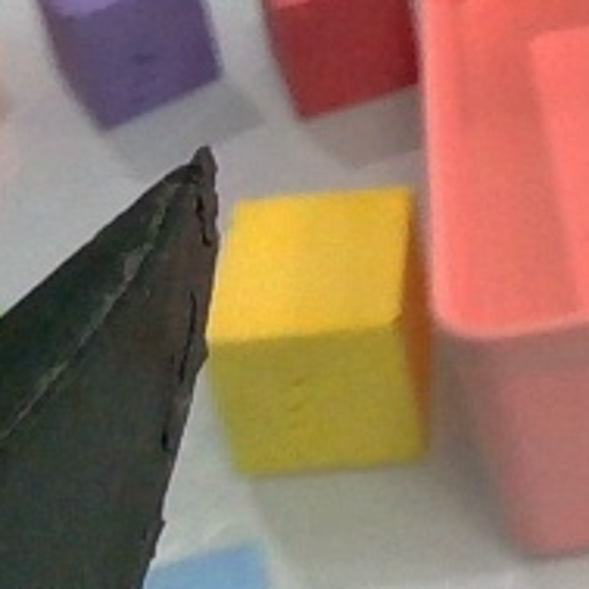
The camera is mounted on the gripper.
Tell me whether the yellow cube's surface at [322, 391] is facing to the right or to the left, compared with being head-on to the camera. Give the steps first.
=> Normal (right, down, forward): (-0.13, 0.71, -0.69)
Result: Left
